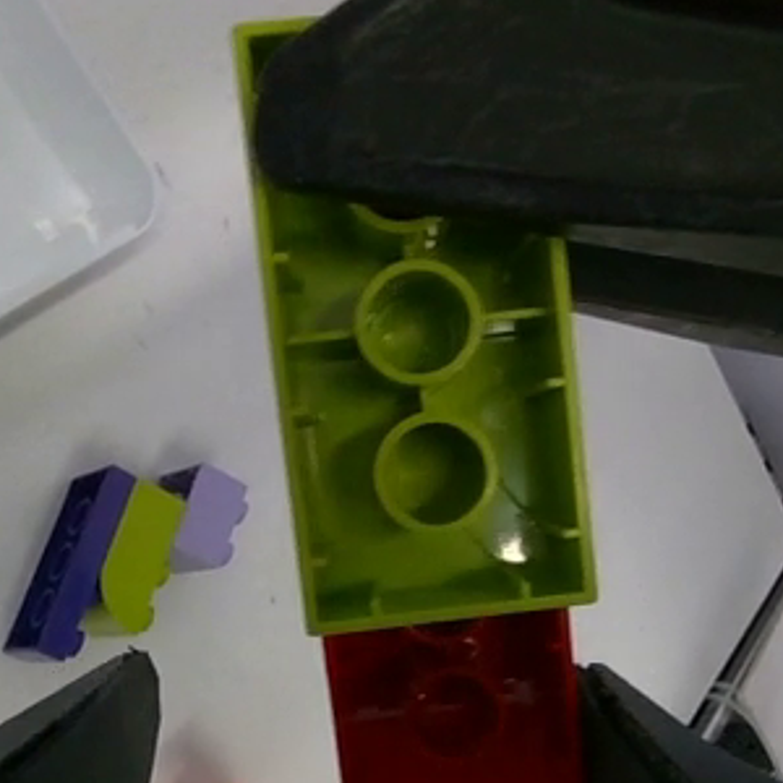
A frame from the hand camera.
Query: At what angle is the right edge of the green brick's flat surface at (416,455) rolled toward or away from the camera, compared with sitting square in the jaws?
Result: 2 degrees away
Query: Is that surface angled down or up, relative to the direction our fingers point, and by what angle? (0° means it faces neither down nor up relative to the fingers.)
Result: 45 degrees up
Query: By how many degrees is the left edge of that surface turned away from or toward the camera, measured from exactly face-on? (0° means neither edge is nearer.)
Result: 3 degrees toward
